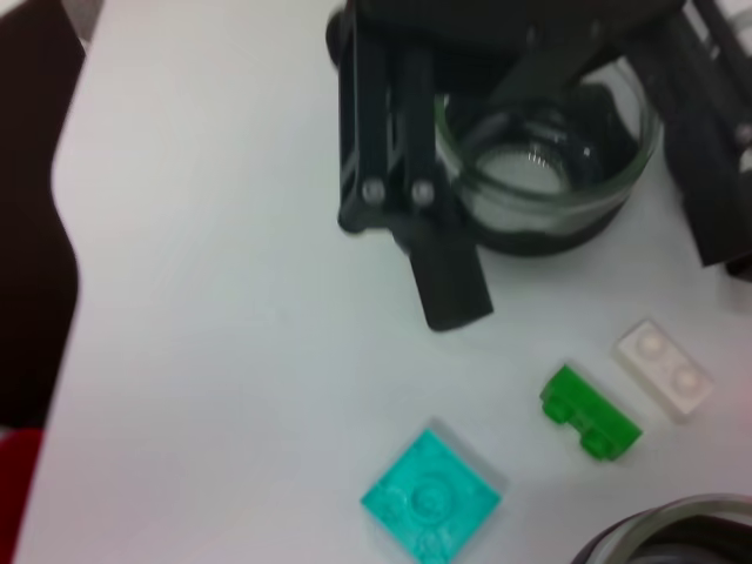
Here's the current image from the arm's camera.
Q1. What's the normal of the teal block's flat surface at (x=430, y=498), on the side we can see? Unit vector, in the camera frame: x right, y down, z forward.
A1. (-0.01, -0.40, -0.92)

